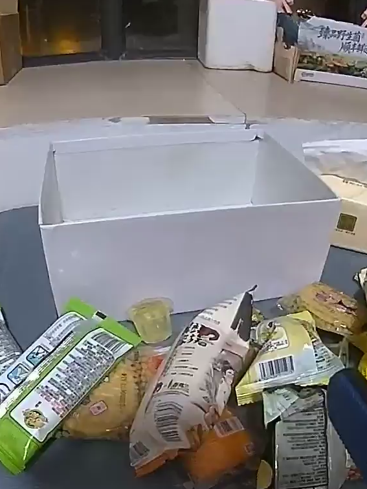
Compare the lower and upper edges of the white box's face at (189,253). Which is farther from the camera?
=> The lower edge.
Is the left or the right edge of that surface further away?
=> The right edge.
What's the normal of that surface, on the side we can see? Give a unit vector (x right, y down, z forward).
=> x=0.24, y=0.57, z=-0.78
